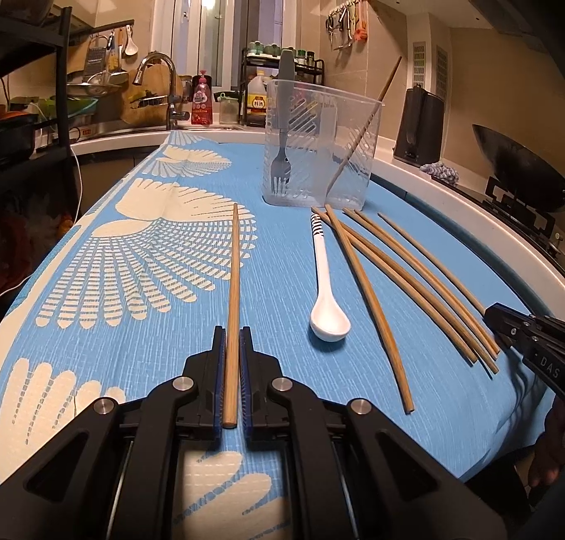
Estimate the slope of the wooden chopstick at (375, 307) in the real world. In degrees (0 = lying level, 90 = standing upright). 1°
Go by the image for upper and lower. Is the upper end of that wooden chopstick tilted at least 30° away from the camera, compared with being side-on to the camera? yes
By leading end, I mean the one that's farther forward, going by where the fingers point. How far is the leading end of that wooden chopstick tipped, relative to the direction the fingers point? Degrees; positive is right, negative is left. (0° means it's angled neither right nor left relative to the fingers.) 7
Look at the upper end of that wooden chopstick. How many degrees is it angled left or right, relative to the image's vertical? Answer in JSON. {"direction": "left", "degrees": 22}
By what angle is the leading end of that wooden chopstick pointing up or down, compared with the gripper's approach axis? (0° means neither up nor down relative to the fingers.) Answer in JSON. {"direction": "up", "degrees": 20}
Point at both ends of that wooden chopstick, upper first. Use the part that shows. (324, 205) and (410, 413)
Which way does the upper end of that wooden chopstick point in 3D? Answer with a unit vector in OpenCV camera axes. x=-0.05, y=-0.58, z=0.81
